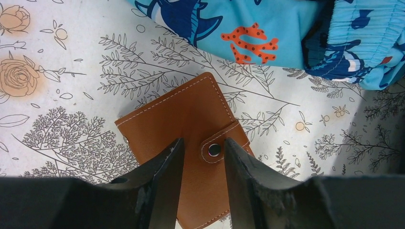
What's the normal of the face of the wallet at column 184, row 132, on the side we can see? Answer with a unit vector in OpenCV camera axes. [0.09, 0.10, -0.99]
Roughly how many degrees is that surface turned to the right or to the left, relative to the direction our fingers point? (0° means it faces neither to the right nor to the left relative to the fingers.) 8 deg right.
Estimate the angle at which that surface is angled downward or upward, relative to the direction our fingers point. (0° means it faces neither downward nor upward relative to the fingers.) 44 deg up.
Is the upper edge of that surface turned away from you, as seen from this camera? No.
